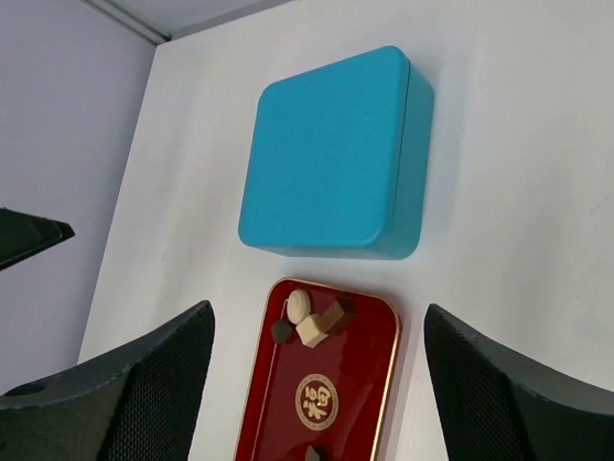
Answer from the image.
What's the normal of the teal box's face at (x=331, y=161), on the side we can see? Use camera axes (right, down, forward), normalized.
x=-0.63, y=-0.24, z=-0.74
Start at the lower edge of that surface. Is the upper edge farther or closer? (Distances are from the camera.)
farther
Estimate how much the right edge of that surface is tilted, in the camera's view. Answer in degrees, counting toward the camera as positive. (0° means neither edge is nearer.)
39
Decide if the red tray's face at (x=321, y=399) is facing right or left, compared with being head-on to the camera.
left
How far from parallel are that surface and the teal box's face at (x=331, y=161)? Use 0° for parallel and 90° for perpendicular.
0°
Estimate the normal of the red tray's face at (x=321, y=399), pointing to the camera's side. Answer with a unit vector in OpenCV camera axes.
x=-0.63, y=-0.24, z=-0.74
